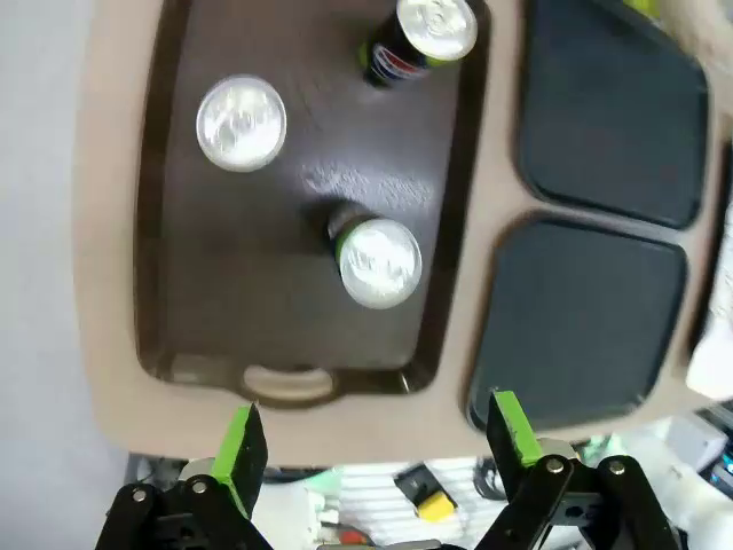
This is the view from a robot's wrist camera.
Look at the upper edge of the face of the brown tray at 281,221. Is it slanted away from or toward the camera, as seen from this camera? Toward the camera
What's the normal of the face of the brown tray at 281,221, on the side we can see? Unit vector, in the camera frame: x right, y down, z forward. [0.20, 0.27, -0.94]
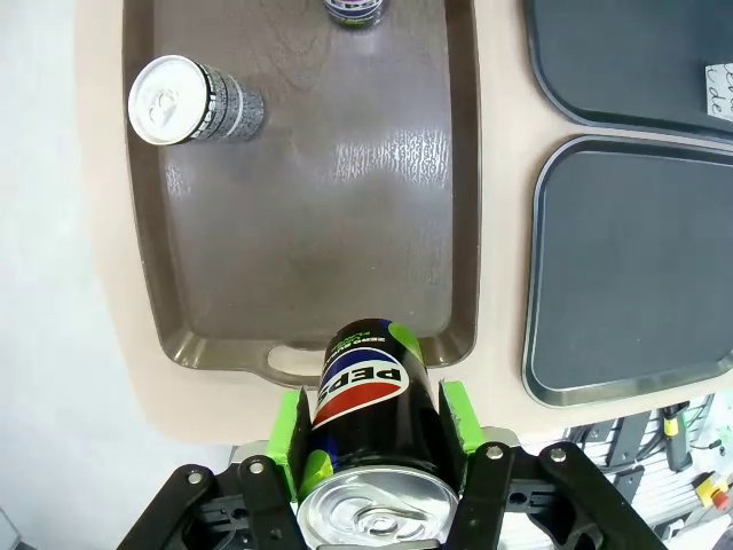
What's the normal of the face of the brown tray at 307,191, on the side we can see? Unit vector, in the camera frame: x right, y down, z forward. [-0.03, 0.32, -0.95]
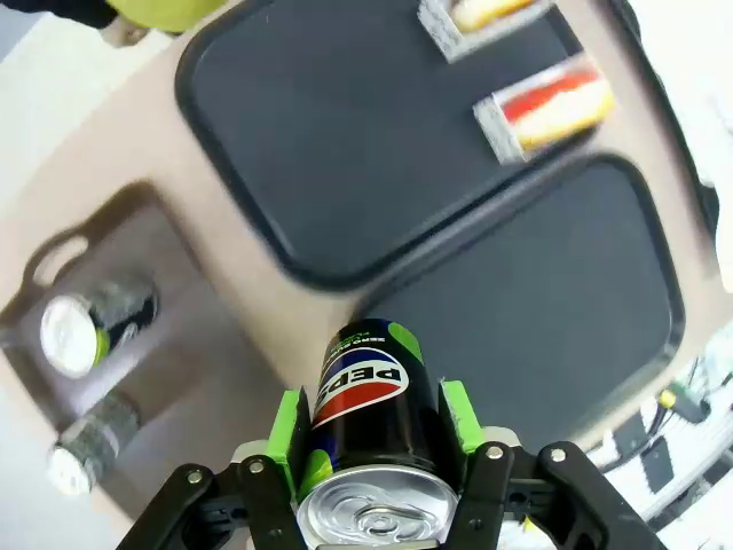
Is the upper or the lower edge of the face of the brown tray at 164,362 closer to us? The upper edge
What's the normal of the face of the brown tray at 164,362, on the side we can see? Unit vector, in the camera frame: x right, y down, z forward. [0.05, 0.20, -0.98]
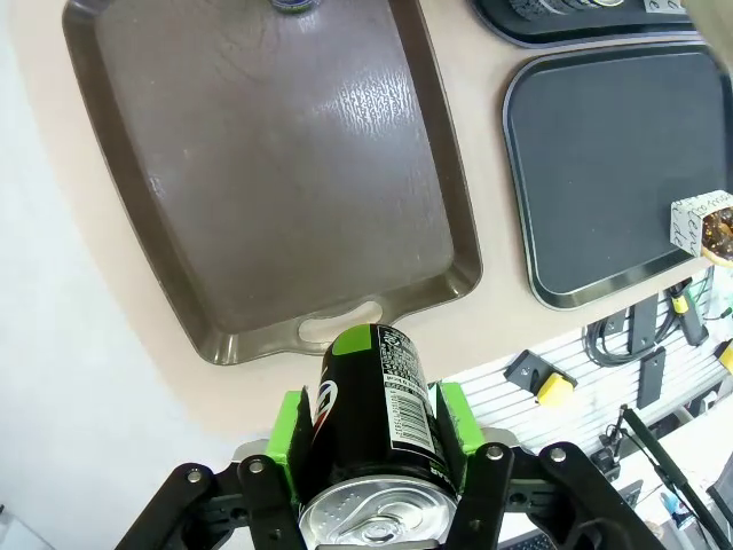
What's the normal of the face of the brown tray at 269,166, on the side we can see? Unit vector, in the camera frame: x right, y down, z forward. [0.09, 0.42, -0.90]
